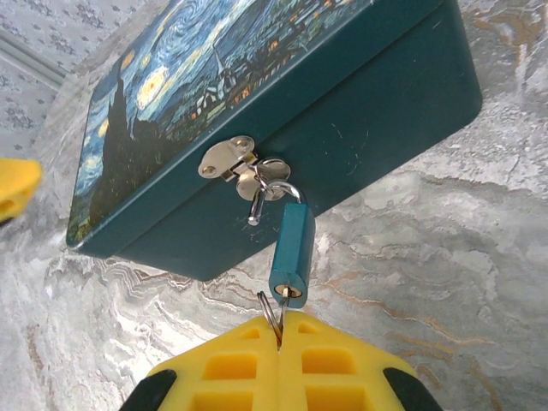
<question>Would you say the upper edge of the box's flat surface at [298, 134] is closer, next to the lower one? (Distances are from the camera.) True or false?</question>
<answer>true</answer>
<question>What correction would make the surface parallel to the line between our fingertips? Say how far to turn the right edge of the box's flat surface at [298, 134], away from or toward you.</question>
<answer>turn it toward me by 14 degrees</answer>
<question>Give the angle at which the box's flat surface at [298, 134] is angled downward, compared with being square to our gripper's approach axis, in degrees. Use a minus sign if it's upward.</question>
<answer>29</answer>
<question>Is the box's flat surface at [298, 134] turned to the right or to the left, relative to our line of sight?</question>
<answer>right</answer>
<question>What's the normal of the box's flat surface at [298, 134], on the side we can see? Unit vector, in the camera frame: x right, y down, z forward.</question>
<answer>x=0.25, y=0.79, z=-0.57</answer>
